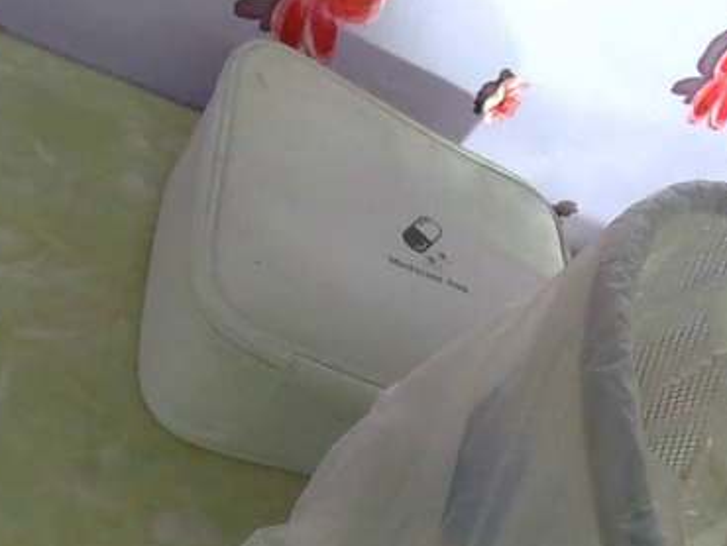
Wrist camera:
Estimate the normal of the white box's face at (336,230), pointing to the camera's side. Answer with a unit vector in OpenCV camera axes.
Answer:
x=0.52, y=-0.58, z=-0.63
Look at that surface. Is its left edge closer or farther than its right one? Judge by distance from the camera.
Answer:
closer
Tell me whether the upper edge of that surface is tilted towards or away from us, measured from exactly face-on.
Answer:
away from us
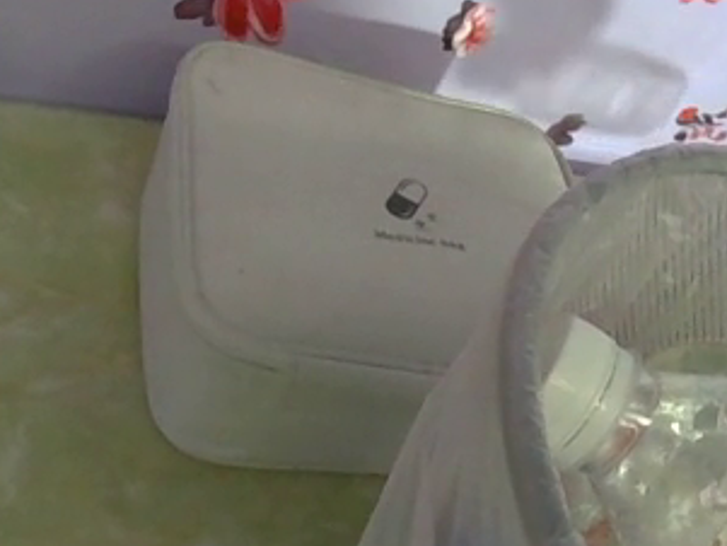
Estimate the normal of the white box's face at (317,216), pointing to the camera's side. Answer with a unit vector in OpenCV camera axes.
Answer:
x=0.37, y=-0.63, z=-0.68
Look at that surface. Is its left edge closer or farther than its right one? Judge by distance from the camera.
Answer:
closer
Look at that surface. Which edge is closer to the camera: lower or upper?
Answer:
the lower edge
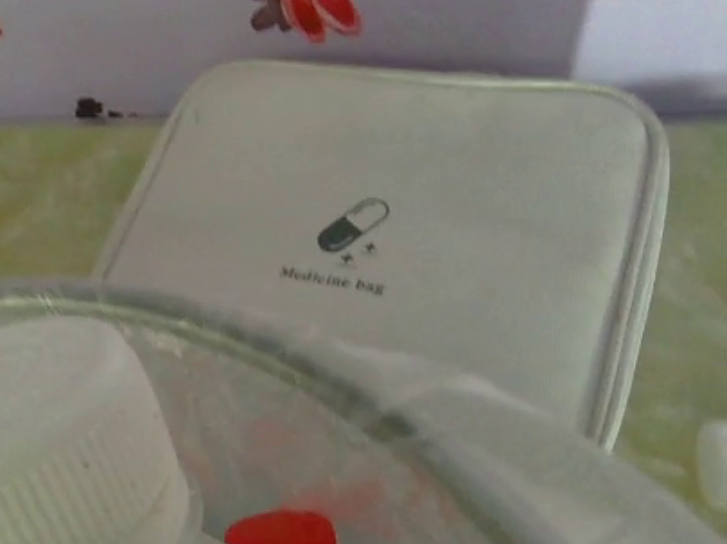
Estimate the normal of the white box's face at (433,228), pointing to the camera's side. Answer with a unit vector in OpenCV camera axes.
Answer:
x=-0.07, y=-0.52, z=-0.85
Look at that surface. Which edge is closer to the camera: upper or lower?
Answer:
the lower edge
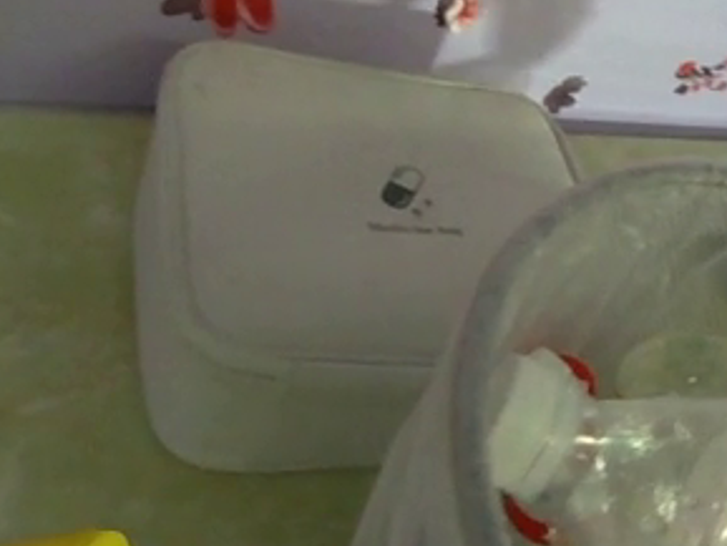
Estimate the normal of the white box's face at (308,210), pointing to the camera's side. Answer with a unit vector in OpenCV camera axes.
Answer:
x=0.30, y=-0.61, z=-0.73
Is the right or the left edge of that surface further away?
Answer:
the right edge
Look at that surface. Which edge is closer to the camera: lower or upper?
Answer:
the lower edge
